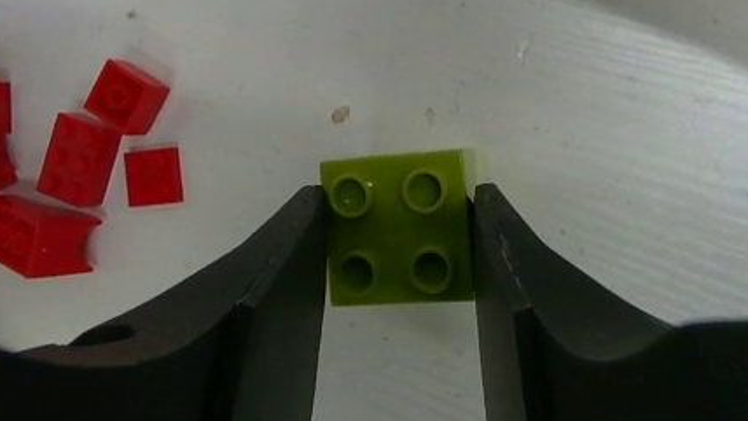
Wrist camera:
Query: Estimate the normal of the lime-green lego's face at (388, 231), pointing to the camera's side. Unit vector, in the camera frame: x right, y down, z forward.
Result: (-0.19, 0.14, -0.97)
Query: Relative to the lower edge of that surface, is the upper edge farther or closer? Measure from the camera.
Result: closer
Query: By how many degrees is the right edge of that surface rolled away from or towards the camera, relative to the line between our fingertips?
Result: towards by 6 deg
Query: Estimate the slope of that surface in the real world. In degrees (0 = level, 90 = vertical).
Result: 5 deg
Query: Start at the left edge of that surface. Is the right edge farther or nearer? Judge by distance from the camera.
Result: nearer
